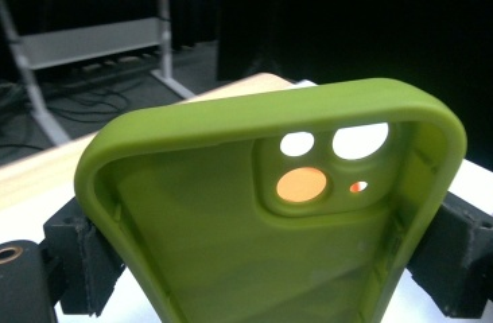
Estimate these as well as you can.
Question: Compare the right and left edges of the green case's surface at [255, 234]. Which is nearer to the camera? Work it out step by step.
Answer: Normal (right, down, forward): [0.11, 0.51, -0.85]
Result: the left edge

